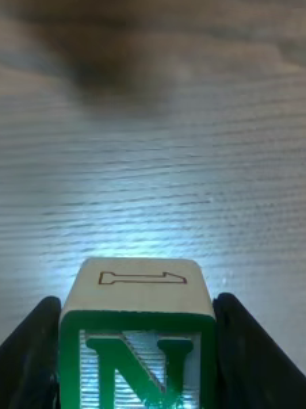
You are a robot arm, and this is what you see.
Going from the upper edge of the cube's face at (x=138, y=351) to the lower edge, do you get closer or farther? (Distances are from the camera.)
Farther.
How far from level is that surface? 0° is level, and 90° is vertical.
15 deg.
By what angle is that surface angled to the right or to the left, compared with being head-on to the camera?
0 deg.
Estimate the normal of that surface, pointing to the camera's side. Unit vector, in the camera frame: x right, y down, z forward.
(0.04, 0.14, -0.99)
